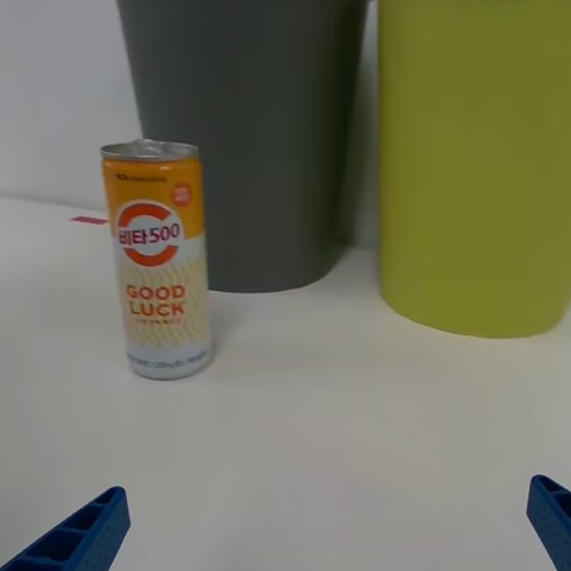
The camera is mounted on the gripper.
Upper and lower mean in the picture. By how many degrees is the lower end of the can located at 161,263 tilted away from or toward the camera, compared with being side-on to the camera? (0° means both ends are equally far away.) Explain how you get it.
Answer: Ends: lower 174,378; upper 147,139
Axis, upper to lower (right, down, forward): x=0.00, y=0.93, z=0.37
Result: 20° away from the camera
